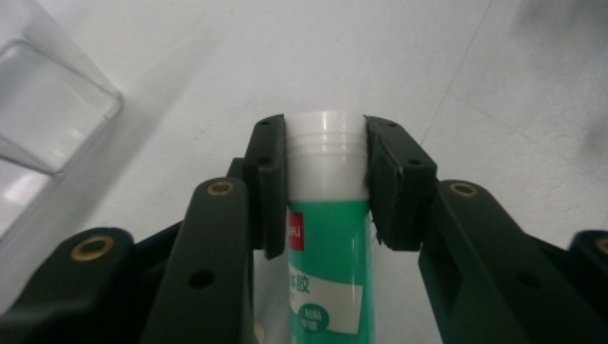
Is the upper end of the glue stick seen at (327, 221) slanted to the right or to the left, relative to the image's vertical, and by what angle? to the left by 2 degrees
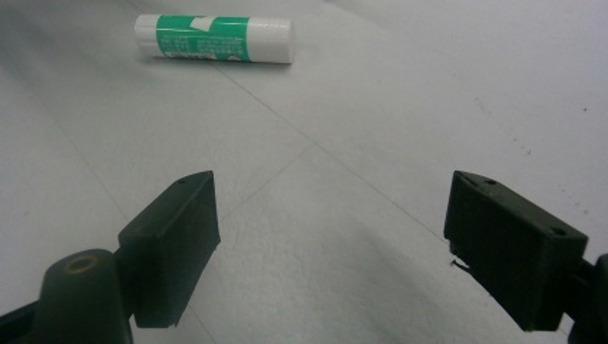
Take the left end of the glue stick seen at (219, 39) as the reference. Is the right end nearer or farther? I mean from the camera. nearer
